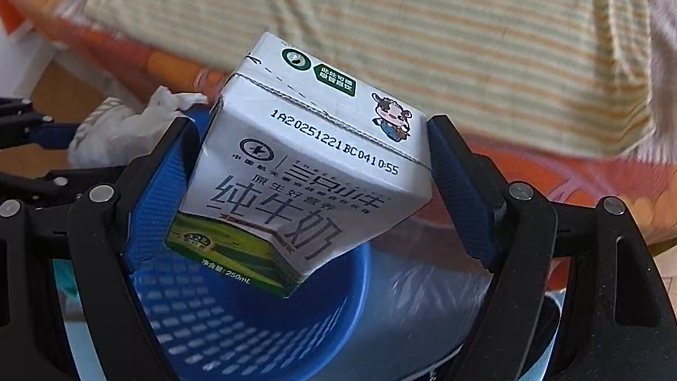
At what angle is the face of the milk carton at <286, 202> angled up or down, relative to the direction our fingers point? 7 deg down.
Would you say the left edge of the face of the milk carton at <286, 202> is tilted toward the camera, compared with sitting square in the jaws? No.
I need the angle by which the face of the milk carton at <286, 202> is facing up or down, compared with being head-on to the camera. 51 deg down.
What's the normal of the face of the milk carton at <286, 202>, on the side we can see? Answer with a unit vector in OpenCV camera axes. (-0.16, 0.73, -0.66)
